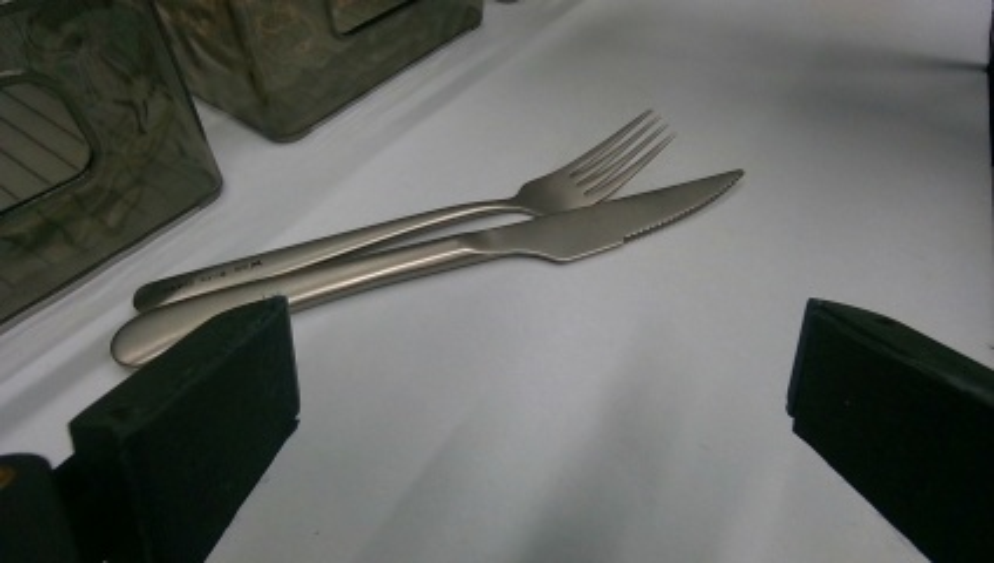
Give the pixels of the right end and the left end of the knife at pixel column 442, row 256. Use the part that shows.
column 746, row 194 and column 104, row 327

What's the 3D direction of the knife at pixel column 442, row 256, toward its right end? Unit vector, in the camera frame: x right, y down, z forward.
(0.94, -0.21, 0.27)

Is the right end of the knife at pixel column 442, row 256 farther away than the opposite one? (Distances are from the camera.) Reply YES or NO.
YES

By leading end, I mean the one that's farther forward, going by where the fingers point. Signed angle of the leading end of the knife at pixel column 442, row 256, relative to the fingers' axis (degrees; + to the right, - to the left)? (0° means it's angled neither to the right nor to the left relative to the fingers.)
71

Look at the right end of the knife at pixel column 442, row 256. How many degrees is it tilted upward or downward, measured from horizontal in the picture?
Up by 12°.

